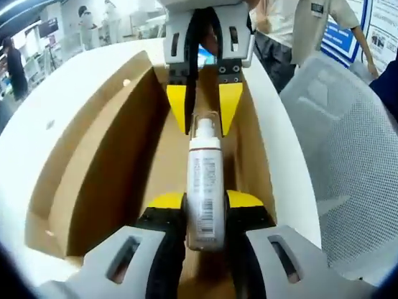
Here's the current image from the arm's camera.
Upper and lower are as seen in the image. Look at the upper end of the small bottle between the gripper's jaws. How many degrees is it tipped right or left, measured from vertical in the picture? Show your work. Ends: upper (205, 117); lower (205, 250)
Result: 0°
